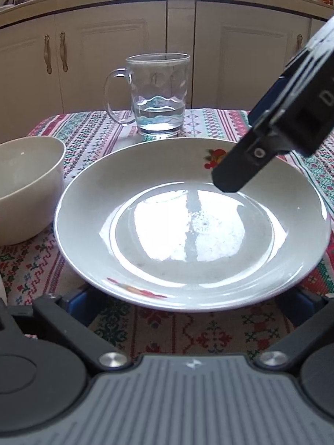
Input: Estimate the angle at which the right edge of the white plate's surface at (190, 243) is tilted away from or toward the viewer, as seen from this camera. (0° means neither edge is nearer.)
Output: 1° toward.
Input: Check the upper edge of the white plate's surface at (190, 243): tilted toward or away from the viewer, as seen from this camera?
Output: Away.
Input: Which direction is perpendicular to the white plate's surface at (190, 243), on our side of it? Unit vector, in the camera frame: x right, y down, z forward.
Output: (-0.07, -0.72, -0.69)
